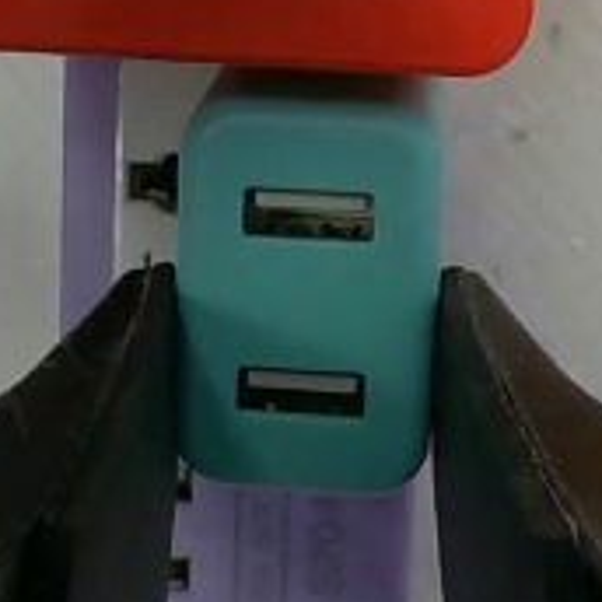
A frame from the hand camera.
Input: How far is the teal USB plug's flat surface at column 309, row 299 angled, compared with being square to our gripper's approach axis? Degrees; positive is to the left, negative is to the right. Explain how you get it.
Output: Normal (right, down, forward): (-0.09, 0.29, -0.95)
Fingers: (0.01, -0.84, 0.55)
Result: 5
